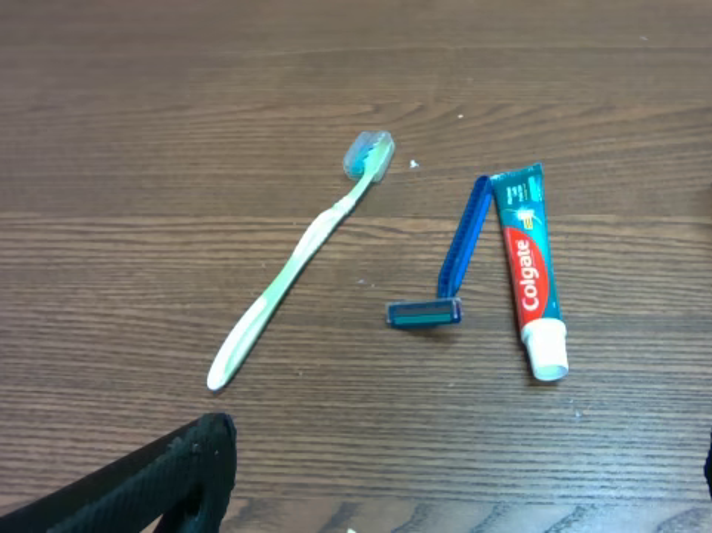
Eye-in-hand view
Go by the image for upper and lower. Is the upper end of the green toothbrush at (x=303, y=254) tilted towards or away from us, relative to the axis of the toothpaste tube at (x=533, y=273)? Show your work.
Ends: upper (x=392, y=135); lower (x=206, y=386)
Axis, lower to upper (right, down, forward): [0.48, -0.75, 0.45]
Other ends: upper (x=516, y=167); lower (x=550, y=380)
Other axis, lower to upper: [0.10, -0.77, 0.63]
Result: Towards

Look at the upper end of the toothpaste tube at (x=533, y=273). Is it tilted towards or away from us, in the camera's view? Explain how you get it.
Ends: upper (x=516, y=167); lower (x=550, y=380)
Axis, lower to upper (right, down, forward): [0.10, -0.77, 0.63]
Result: Away

